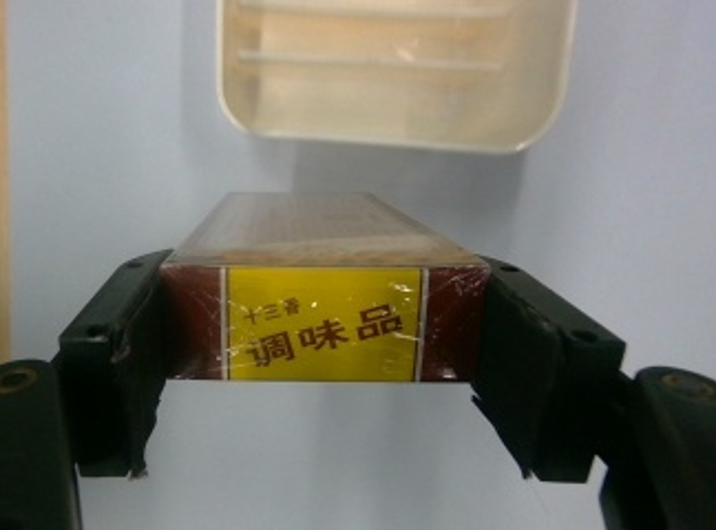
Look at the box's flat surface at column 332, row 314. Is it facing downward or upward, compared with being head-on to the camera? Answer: downward
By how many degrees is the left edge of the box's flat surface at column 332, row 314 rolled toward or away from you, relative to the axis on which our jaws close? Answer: 1° away from me
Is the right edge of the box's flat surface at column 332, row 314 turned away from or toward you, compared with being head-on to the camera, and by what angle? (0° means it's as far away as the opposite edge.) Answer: 8° away from me
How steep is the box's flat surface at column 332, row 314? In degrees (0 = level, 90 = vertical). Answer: 5°
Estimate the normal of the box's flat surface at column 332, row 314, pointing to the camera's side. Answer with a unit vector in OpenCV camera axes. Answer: x=0.17, y=0.28, z=-0.94
